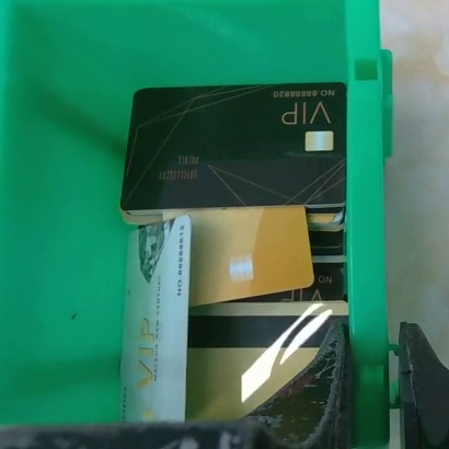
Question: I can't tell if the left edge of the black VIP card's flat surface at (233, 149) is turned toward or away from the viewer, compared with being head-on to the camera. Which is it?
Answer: away

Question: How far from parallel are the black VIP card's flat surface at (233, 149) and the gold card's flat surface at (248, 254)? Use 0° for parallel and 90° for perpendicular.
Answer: 4°

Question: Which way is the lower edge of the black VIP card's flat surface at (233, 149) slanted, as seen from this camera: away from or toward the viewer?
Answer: toward

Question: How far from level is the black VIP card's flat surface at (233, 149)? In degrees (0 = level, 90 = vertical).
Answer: 4°

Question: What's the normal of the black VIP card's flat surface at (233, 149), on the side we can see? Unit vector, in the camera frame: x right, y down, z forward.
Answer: x=-0.33, y=-0.25, z=-0.91

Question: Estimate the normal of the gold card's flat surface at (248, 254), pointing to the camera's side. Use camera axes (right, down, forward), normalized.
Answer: x=-0.35, y=-0.18, z=-0.92

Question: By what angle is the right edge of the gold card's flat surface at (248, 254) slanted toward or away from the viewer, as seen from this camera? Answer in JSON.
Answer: {"direction": "toward", "degrees": 18}

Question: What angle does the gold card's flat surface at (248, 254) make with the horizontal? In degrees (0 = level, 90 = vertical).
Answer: 3°

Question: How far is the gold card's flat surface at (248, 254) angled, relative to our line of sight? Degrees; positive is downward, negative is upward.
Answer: -7

